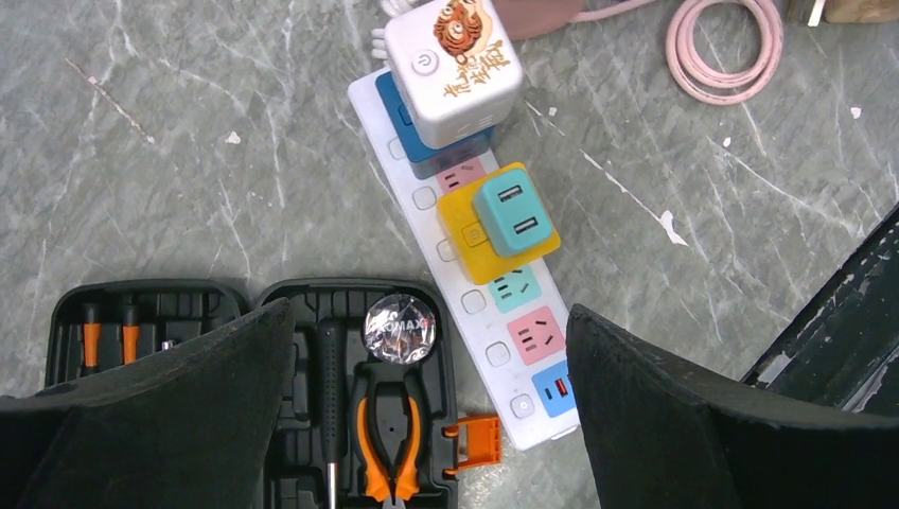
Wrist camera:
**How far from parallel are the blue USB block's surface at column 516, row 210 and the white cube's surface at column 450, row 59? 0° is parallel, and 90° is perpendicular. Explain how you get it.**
Normal (right, down, forward): (0.02, 0.07, -1.00)
Other normal: (0.02, -0.04, -1.00)
Result: 6 deg

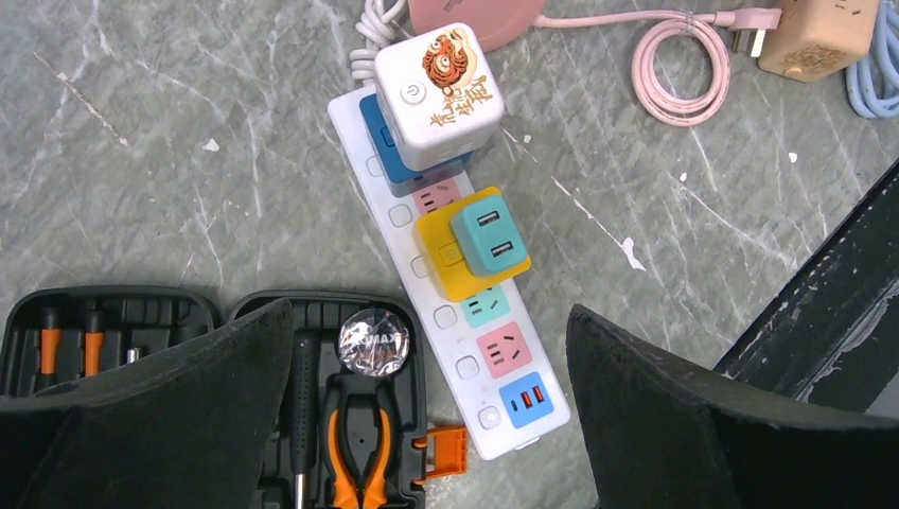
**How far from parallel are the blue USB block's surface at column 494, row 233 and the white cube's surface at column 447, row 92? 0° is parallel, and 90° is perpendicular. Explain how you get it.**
Normal (right, down, forward): (0.11, 0.02, -0.99)
Other normal: (0.10, -0.06, -0.99)
Result: 5 deg

